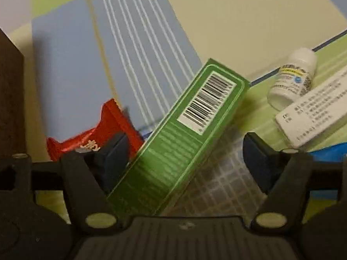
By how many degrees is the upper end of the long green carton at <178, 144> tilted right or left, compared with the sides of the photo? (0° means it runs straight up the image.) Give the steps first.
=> Ends: upper <229, 67>; lower <126, 219>
Result: right by 34 degrees
